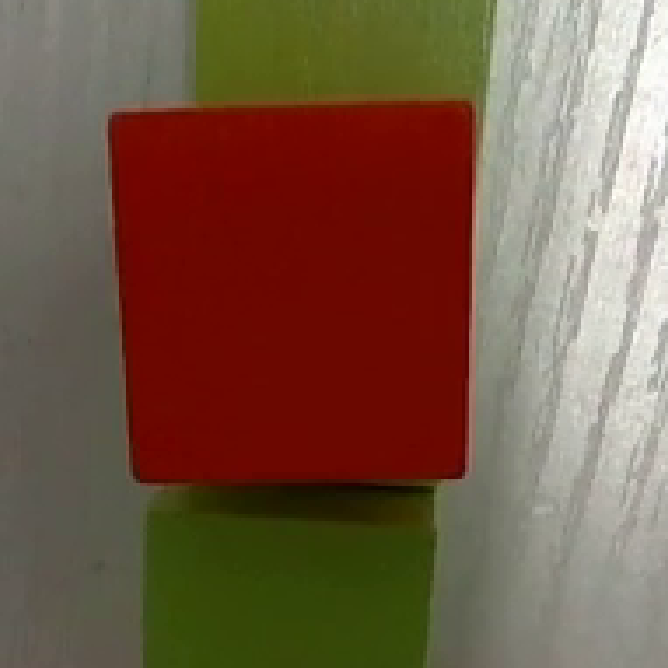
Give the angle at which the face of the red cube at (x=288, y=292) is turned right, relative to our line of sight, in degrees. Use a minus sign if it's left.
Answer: -6
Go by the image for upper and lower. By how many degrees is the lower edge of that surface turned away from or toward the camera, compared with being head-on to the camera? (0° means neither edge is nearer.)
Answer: 3° away
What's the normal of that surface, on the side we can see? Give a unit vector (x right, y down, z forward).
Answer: [-0.07, 0.07, -0.99]
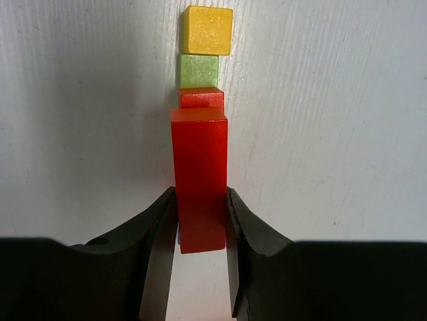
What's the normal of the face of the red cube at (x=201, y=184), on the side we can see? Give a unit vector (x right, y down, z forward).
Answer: [0.17, 0.38, -0.91]
